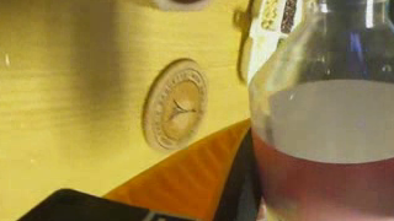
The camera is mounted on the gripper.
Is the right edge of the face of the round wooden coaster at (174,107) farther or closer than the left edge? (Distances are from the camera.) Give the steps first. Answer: Normal (right, down, forward): x=0.84, y=0.18, z=-0.52
Result: farther
